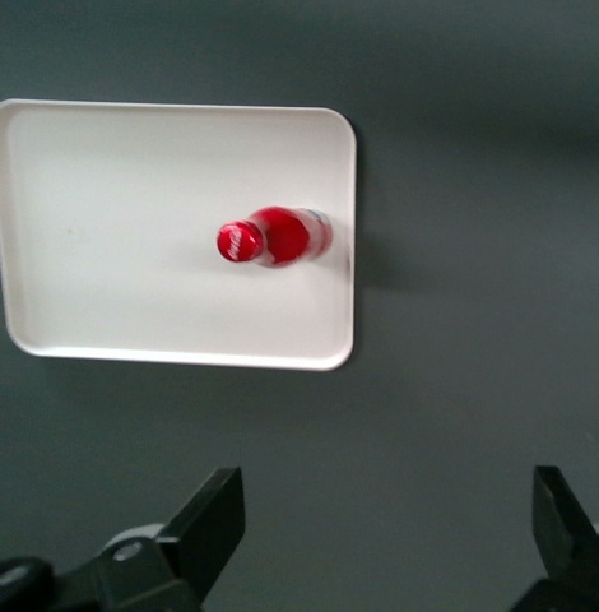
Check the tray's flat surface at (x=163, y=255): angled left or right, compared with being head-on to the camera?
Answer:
left
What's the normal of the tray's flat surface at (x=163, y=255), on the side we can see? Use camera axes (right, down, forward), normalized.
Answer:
x=-0.24, y=0.15, z=-0.96
